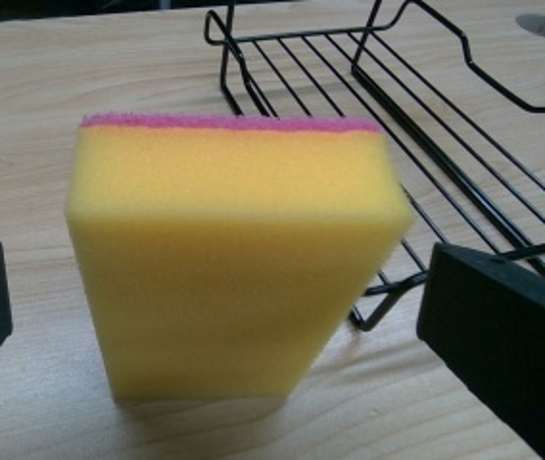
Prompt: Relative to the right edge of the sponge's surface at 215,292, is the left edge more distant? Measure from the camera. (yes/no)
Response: no

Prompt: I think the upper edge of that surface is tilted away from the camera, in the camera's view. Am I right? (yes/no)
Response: no

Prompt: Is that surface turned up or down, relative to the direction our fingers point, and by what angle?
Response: down by 33 deg

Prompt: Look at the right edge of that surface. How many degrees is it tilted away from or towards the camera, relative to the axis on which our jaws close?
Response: away from the camera by 1 deg

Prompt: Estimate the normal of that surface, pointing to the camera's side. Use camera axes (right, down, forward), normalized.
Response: (0.17, 0.77, -0.61)

